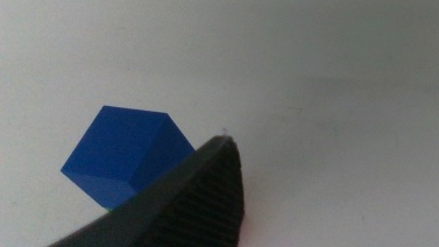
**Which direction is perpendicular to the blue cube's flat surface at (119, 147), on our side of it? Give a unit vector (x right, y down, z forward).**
(-0.33, -0.49, -0.80)

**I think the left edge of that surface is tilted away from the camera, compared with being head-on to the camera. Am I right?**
Yes.

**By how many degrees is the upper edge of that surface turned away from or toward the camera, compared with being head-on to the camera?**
32° away.

